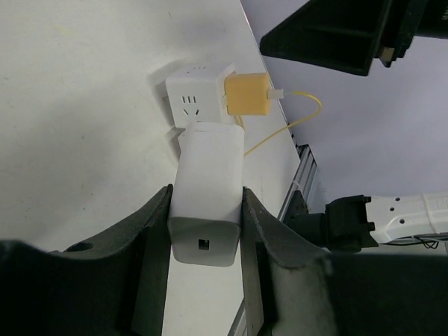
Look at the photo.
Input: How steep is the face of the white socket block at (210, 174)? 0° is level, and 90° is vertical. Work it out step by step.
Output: Normal (right, down, forward): [0.08, -0.57, -0.82]
Up: [0.82, -0.19, -0.54]
Result: 52°.
